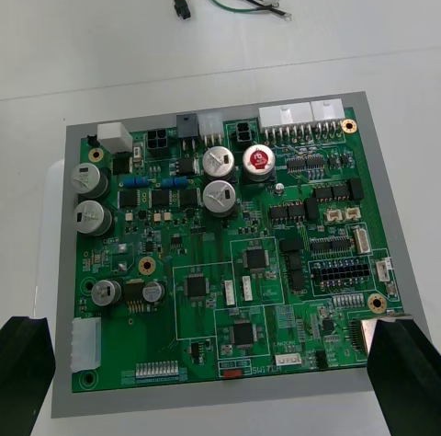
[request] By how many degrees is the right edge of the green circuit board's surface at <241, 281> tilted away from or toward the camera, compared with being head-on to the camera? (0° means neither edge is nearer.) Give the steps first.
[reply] Normal (right, down, forward): [-0.07, -0.16, -0.98]
Result: 1° toward
